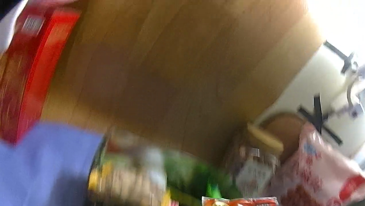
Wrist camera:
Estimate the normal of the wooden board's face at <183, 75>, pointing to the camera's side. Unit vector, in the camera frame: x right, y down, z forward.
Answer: x=0.08, y=0.40, z=-0.91
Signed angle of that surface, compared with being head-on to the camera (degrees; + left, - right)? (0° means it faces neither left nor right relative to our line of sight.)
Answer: -4
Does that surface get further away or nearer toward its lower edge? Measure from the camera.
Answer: further away
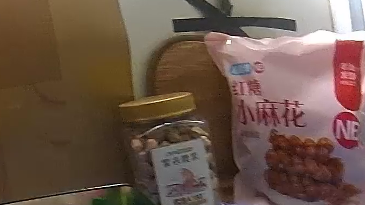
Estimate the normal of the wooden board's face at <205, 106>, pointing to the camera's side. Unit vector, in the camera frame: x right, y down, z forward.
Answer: x=0.29, y=0.06, z=-0.96
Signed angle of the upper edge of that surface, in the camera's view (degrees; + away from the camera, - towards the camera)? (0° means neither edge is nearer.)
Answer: -4
